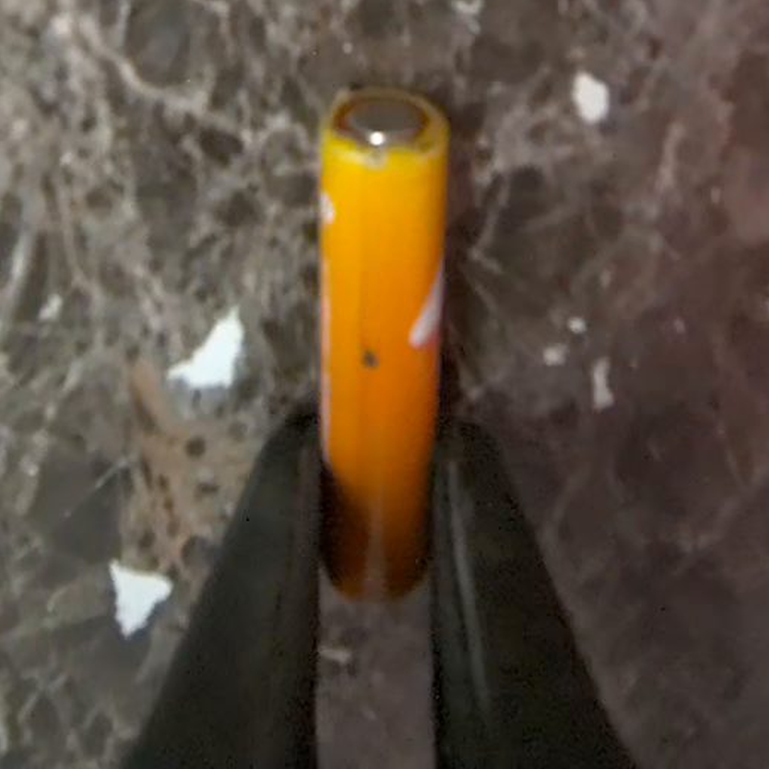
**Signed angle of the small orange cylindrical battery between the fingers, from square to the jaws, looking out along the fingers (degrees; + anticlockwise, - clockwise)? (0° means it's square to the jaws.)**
0

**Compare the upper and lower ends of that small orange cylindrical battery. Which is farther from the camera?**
The lower end.

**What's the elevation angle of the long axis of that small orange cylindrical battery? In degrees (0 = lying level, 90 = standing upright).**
1°.

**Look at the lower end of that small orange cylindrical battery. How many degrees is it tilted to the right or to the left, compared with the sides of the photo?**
1° to the left.

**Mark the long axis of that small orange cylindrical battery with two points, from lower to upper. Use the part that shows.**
x=376, y=598 and x=383, y=89

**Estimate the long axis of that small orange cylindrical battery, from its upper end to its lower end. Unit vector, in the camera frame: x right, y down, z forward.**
(-0.02, 0.75, 0.66)

